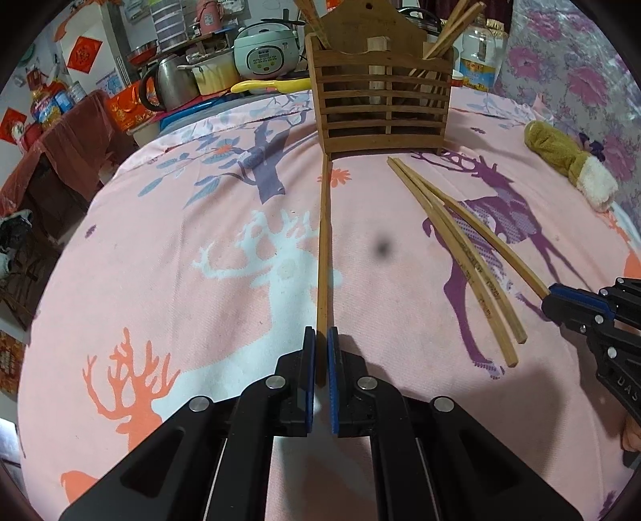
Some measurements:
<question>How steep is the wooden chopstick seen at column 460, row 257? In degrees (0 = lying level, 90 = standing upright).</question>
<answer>0°</answer>
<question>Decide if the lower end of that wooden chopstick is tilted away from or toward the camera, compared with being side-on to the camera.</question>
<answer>toward</answer>
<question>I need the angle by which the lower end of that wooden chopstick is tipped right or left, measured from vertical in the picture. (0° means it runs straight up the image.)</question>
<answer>right by 31°</answer>
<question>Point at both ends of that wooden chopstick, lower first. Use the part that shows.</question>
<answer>column 514, row 366 and column 388, row 158</answer>
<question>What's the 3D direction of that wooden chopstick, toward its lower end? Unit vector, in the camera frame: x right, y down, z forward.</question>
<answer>(0.20, 0.77, -0.61)</answer>
